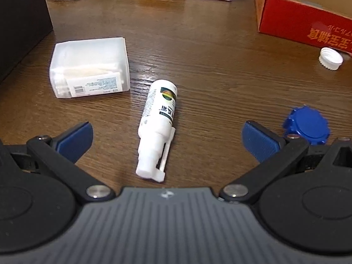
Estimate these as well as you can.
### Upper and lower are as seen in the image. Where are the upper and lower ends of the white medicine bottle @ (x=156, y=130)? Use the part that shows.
(x=164, y=79) and (x=149, y=180)

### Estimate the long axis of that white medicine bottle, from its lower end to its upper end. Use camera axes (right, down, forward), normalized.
x=0.09, y=-0.92, z=0.39

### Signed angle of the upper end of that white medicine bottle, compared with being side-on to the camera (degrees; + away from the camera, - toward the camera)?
24

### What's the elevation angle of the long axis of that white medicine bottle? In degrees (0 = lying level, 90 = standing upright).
12 degrees

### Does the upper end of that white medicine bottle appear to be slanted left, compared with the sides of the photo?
nope

